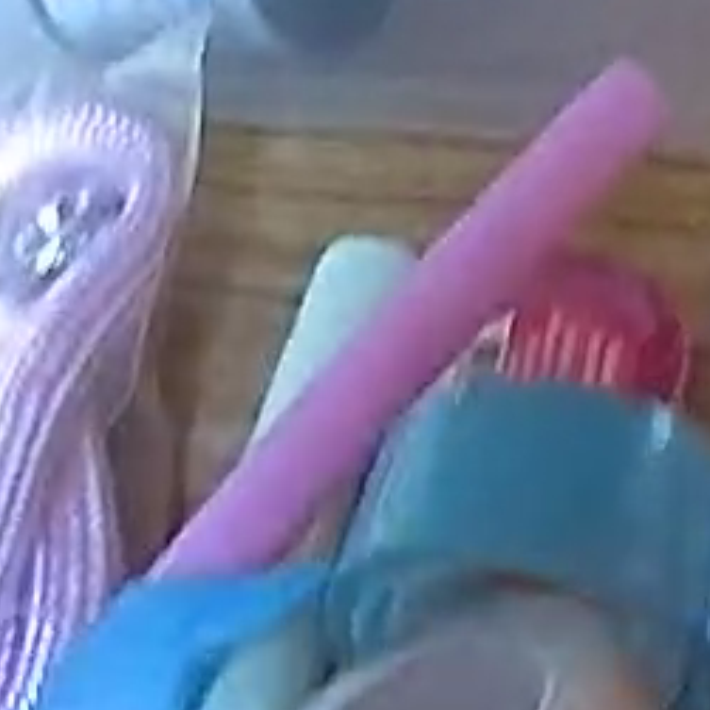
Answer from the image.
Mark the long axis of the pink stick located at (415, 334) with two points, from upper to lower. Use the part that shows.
(656, 84) and (186, 594)
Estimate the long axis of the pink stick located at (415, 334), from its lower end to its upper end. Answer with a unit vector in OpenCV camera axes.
(0.67, -0.72, 0.18)
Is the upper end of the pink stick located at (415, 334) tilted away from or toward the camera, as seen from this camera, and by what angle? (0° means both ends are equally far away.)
13° away.
